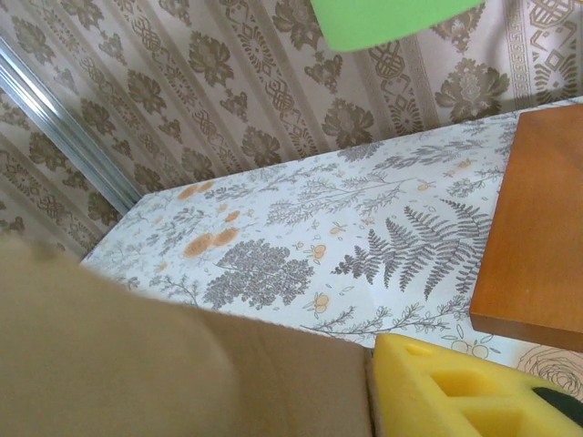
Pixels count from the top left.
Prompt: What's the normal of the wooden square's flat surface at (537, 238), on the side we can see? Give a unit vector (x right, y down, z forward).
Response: [-0.44, -0.72, -0.53]

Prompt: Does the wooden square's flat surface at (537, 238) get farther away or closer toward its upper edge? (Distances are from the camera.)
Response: farther away

